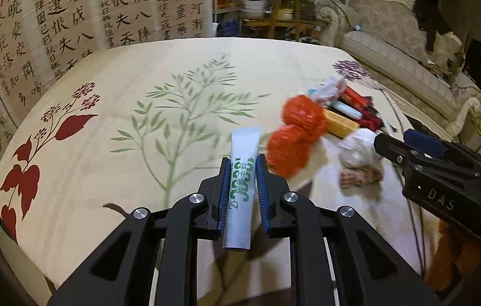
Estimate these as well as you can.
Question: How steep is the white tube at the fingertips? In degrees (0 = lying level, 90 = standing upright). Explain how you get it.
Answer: Ends: upper (246, 126); lower (236, 249)
Axis, lower to upper (right, down, forward): x=0.08, y=-0.81, z=0.58
Up: x=0.04, y=-0.59, z=-0.81
Result: 1°

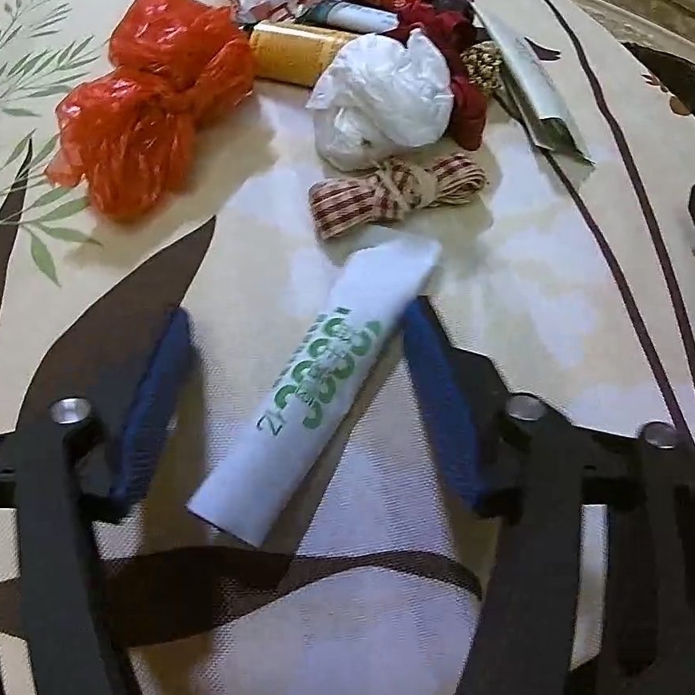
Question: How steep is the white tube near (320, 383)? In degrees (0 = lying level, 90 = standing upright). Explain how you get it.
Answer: Ends: upper (411, 226); lower (220, 532)
Axis, lower to upper (right, down, forward): x=0.45, y=-0.77, z=0.45
Up: x=0.06, y=-0.39, z=-0.92
Result: 5°

